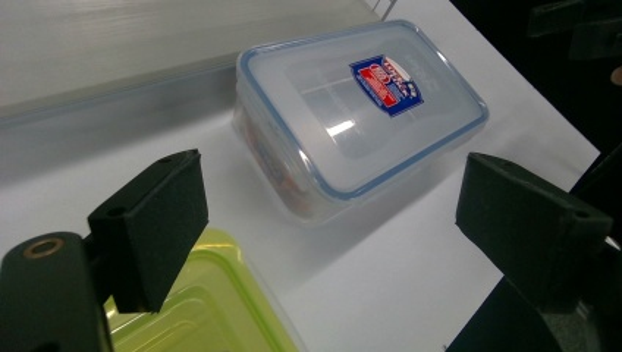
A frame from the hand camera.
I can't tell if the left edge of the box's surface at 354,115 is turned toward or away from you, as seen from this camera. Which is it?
Toward
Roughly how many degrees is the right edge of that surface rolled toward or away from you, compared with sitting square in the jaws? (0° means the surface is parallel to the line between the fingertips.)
19° away
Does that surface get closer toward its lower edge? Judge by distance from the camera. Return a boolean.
True
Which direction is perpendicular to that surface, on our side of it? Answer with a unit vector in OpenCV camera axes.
(0.33, -0.43, -0.84)
